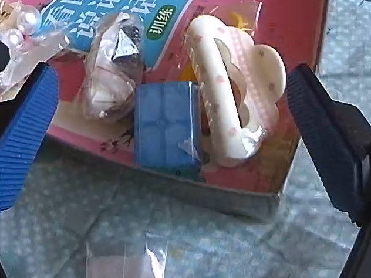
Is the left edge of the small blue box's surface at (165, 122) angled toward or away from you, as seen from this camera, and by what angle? away by 14°
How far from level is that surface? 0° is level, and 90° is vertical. 19°
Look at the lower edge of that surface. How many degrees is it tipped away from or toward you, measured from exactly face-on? toward by 10°
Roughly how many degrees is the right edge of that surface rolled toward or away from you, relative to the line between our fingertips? toward by 13°
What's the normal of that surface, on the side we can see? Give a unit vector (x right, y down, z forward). (-0.19, -0.12, -0.97)
